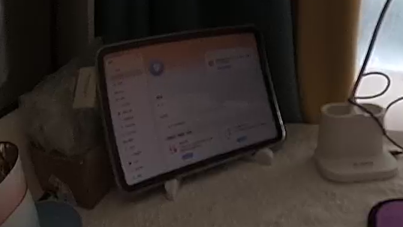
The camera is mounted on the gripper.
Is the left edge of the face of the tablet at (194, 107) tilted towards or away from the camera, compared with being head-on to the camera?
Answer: Towards
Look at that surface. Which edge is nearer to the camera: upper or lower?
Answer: Lower
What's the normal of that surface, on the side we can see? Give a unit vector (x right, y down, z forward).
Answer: x=0.30, y=-0.22, z=-0.93
